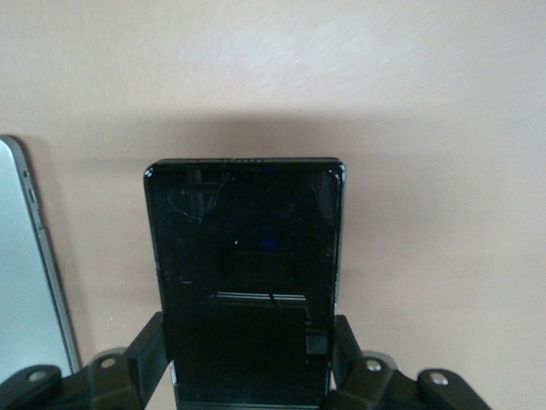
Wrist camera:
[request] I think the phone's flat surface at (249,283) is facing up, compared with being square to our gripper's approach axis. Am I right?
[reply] No
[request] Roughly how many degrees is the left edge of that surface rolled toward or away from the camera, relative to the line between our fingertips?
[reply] Away from the camera by 4 deg
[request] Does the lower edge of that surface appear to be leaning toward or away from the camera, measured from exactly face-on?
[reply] Away from the camera
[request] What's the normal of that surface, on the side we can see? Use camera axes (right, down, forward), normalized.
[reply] (-0.07, 0.30, -0.95)
